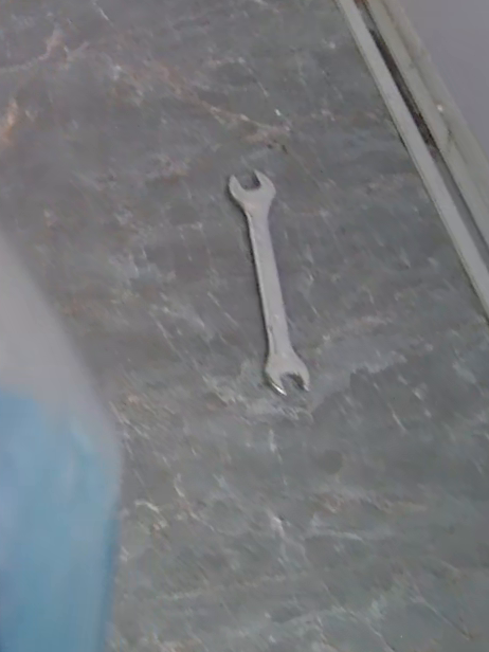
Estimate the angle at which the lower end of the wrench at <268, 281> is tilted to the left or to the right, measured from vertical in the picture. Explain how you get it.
Ends: lower <287, 393>; upper <249, 172>
Result: 10 degrees right
